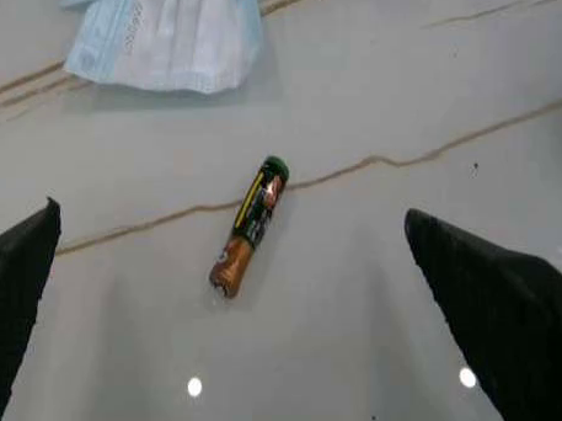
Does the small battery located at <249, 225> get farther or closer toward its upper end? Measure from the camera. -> farther
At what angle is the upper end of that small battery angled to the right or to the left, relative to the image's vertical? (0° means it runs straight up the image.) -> 25 deg right
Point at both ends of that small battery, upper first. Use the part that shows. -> <280, 159> and <219, 290>
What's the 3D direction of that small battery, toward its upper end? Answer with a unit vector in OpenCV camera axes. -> [0.41, -0.72, 0.56]
